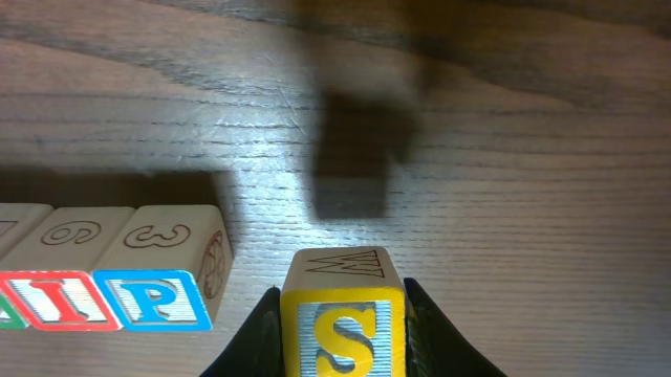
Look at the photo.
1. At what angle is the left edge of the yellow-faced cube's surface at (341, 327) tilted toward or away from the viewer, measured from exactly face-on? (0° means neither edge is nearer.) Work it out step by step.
Normal (right, down, forward): [0.03, 0.14, -0.99]
Result: toward by 3°
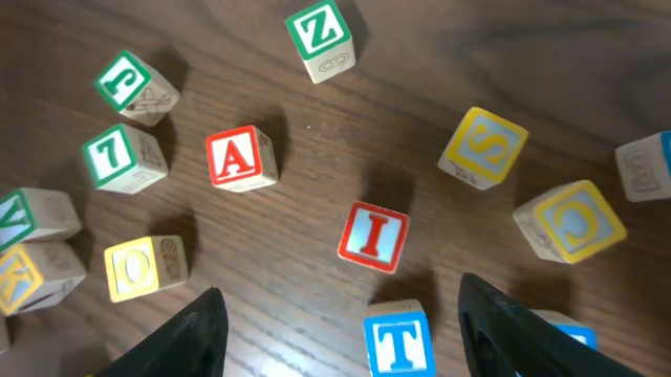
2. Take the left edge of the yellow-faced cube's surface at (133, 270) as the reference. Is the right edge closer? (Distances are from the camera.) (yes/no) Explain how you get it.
Normal (right, down, forward): [-0.13, -0.12, -0.98]
Result: yes
